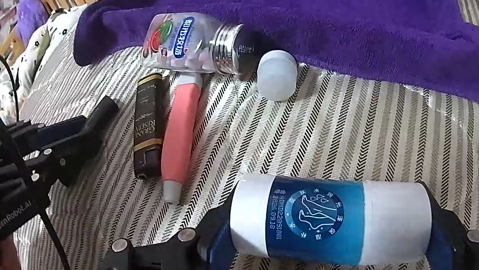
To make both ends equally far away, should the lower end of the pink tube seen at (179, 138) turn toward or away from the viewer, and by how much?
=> Turn it away from the viewer by 28 degrees.
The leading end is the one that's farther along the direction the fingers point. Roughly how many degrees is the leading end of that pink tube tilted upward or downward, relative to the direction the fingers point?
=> Up by 44 degrees.
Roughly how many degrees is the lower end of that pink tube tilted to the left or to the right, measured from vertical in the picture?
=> Left by 9 degrees.
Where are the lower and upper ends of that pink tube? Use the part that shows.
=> (172, 204) and (192, 72)
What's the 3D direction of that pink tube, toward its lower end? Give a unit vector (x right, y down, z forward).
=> (-0.04, 0.88, -0.47)
